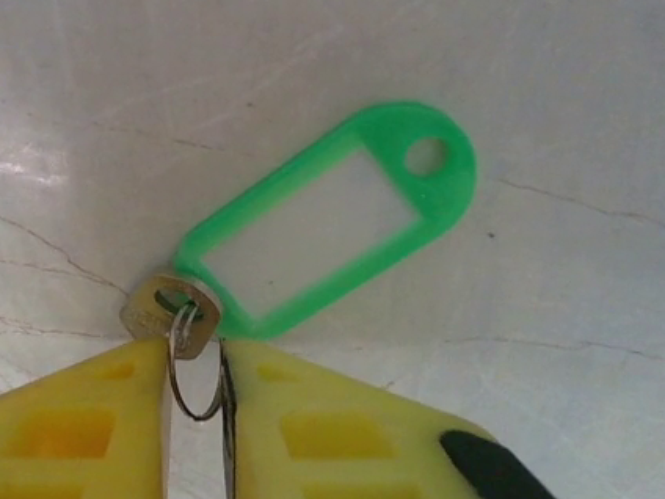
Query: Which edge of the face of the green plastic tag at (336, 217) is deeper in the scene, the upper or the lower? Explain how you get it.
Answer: Normal (right, down, forward): [0.16, 0.53, -0.83]
Result: lower
